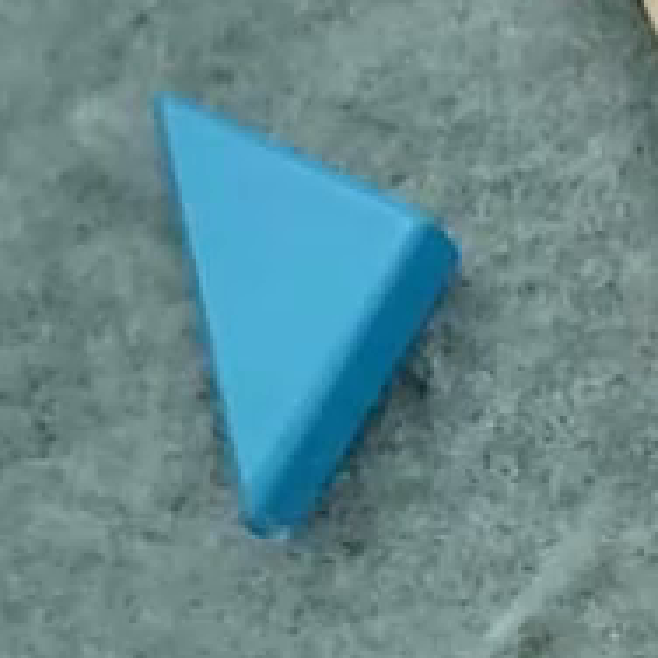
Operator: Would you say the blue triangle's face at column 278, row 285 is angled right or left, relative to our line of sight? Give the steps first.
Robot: Normal (right, down, forward): (-0.45, -0.41, -0.79)
Result: left
